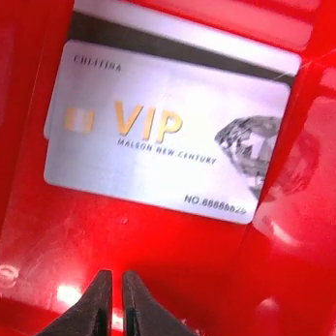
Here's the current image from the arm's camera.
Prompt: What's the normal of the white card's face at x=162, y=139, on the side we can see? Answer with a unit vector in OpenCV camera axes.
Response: [0.06, 0.08, -0.99]

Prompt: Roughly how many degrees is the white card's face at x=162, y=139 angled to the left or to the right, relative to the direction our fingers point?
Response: to the left by 4°

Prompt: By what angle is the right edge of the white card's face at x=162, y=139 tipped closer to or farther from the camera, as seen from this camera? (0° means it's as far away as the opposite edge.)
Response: farther from the camera by 3°

